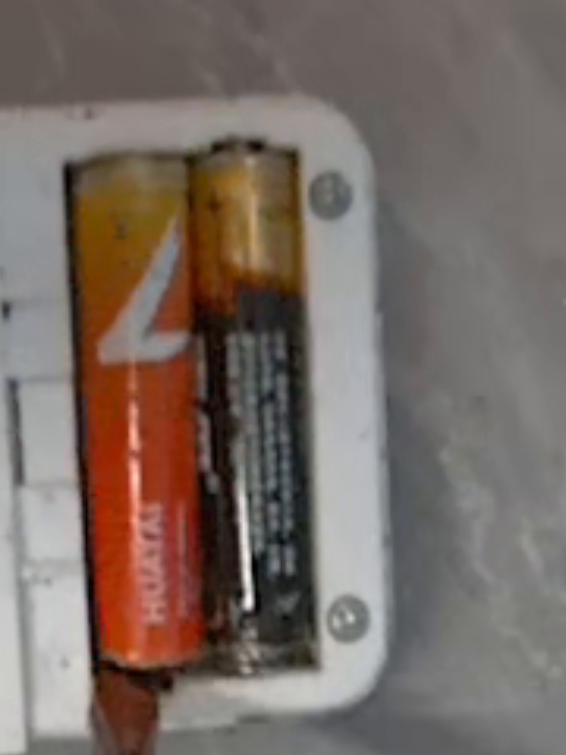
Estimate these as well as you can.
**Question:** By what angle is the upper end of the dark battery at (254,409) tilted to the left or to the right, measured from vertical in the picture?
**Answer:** 2 deg left

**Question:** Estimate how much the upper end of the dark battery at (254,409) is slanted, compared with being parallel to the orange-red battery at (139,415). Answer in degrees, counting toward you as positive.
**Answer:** 3

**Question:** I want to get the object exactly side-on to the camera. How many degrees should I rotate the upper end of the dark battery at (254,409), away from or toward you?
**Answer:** 0 deg

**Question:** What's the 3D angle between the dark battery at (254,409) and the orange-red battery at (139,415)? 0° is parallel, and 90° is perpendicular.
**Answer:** 3 deg

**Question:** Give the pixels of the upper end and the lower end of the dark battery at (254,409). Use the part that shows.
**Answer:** (244,142) and (262,672)

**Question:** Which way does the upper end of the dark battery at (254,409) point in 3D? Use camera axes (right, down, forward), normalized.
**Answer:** (-0.04, -1.00, 0.01)

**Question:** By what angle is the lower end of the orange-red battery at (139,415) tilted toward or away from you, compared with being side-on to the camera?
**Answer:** 3 deg toward

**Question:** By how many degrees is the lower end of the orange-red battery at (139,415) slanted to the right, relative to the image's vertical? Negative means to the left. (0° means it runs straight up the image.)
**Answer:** 3

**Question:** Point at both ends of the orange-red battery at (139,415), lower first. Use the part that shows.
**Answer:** (152,673) and (127,152)

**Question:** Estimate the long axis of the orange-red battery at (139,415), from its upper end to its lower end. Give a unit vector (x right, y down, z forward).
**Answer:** (0.05, 1.00, -0.06)

